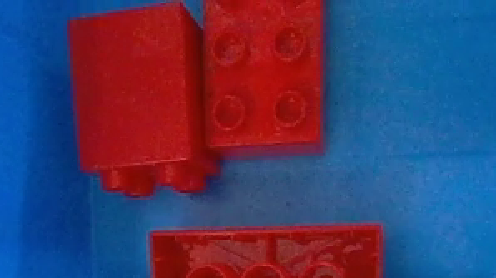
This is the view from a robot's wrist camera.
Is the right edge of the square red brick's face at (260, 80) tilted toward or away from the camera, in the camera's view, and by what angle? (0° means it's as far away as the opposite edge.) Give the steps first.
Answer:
Normal (right, down, forward): x=-0.13, y=-0.16, z=-0.98
Result: toward the camera by 7°
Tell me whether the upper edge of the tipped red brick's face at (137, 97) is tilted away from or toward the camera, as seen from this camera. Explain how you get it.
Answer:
Normal (right, down, forward): x=-0.21, y=-0.19, z=-0.96
Result: away from the camera
